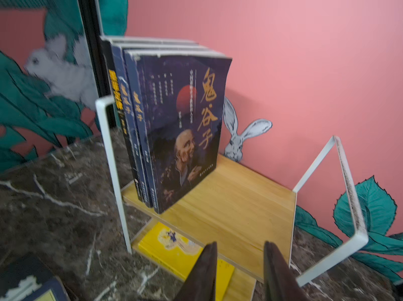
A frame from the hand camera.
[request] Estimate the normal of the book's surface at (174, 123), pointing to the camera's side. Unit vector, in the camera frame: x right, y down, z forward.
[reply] x=0.76, y=0.37, z=-0.54
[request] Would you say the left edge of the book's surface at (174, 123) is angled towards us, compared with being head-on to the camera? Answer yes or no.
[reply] Yes.
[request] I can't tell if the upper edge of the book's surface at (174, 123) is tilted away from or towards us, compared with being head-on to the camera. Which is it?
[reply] Towards us.
